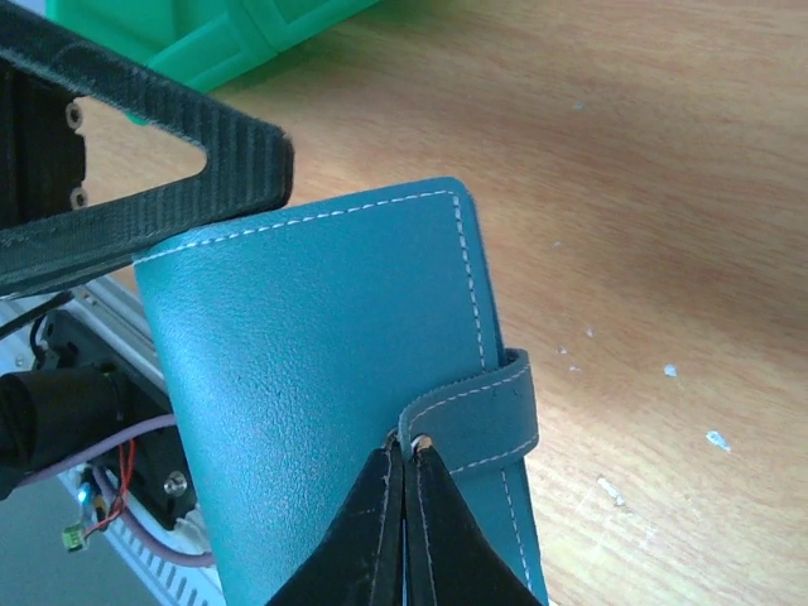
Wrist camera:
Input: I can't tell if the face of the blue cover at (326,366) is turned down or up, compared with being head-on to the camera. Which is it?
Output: Down.
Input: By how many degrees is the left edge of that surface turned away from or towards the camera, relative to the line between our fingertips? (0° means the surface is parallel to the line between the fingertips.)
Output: Towards by 4°.
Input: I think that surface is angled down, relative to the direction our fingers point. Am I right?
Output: No.
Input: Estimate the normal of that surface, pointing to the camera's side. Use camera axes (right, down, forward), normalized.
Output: x=0.07, y=0.13, z=-0.99
